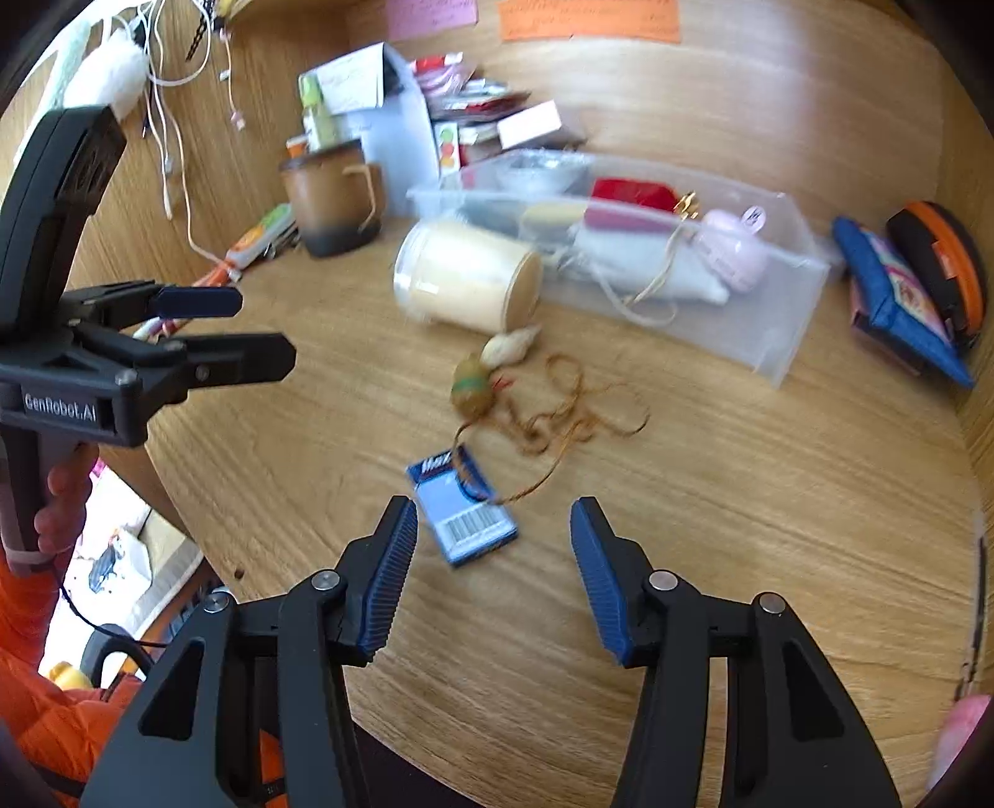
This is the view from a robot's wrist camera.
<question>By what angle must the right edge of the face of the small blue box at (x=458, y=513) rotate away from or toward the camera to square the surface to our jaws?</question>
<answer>Turn it away from the camera by 6°</answer>
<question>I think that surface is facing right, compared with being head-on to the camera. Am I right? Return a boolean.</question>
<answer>False</answer>
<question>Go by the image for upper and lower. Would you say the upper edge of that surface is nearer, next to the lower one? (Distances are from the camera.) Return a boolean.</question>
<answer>False</answer>
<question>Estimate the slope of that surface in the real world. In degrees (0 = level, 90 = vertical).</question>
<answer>1°</answer>
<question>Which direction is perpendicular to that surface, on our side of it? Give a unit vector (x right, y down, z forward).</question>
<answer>[-0.09, -0.69, -0.72]</answer>
